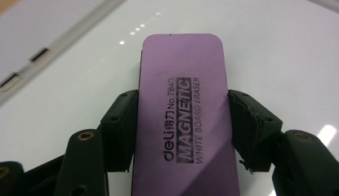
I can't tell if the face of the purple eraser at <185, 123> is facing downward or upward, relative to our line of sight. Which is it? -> Upward
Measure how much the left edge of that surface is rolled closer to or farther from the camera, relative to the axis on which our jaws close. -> 1 degree farther from the camera
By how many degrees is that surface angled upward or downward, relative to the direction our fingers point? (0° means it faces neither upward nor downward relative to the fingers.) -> 39 degrees upward
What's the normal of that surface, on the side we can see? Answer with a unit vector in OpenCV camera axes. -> (-0.01, -0.36, -0.93)
